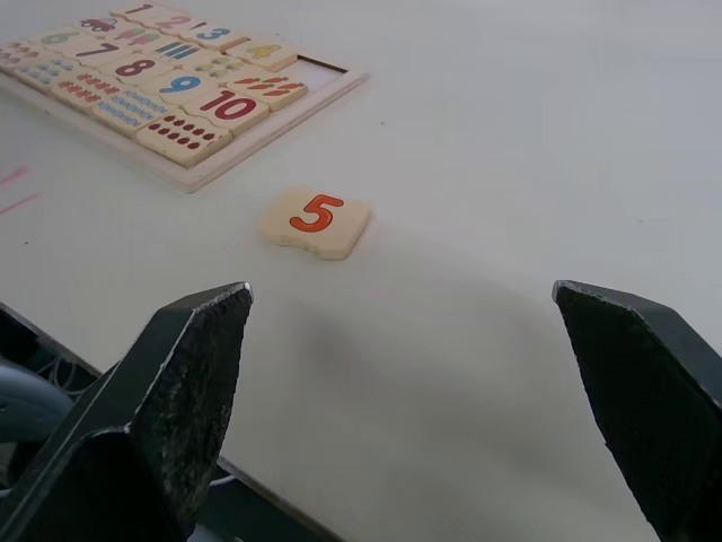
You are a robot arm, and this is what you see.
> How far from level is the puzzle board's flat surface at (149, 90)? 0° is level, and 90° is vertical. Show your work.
Normal (right, down, forward): [0.00, -0.66, -0.75]
Up: [-0.01, -0.65, -0.76]
Result: 1 deg
